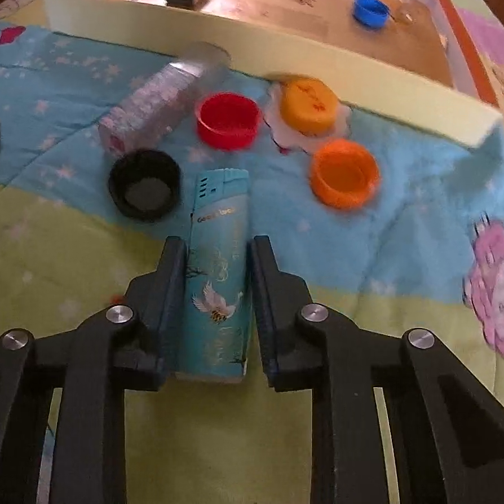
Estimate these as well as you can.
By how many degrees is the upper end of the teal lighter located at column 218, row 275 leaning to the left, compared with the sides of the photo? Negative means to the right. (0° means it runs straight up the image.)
-2
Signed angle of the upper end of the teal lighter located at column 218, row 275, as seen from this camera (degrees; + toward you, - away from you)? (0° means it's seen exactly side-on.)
-26
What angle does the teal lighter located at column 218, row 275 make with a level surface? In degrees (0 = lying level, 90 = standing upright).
5°.
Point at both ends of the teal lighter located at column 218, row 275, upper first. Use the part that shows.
column 223, row 168 and column 213, row 381
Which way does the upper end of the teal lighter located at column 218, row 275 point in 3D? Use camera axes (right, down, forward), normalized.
x=-0.02, y=-0.89, z=0.46
